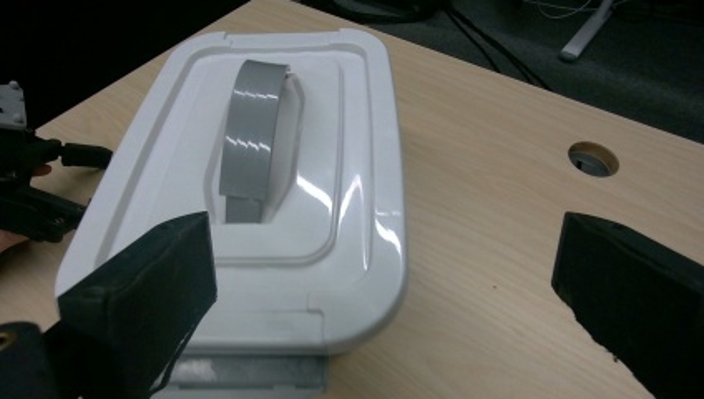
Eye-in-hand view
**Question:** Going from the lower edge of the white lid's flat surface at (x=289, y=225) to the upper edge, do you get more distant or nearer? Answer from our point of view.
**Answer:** More distant

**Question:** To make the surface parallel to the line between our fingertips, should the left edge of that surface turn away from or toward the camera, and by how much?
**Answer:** Turn it toward the camera by 6 deg

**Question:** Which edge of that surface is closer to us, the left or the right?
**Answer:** Right

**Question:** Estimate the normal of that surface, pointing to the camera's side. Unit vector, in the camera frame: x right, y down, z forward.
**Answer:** x=-0.09, y=-0.58, z=-0.81

